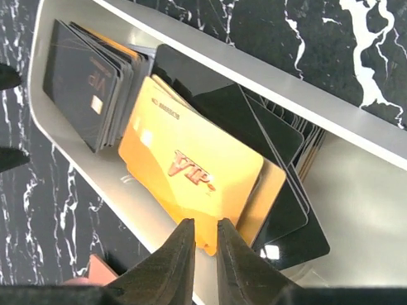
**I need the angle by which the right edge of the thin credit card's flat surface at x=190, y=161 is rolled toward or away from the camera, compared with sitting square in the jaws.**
toward by 44°

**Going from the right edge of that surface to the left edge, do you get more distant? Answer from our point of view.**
yes

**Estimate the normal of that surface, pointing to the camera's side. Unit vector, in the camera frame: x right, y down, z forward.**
(-0.69, 0.01, -0.72)

